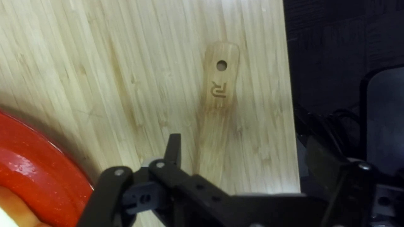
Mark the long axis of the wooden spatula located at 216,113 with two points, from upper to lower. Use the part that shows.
223,42 and 209,184
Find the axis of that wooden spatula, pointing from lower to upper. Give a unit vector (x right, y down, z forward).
[0.08, -0.96, -0.27]
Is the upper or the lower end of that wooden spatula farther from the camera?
lower
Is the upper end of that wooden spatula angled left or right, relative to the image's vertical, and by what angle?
right by 6°
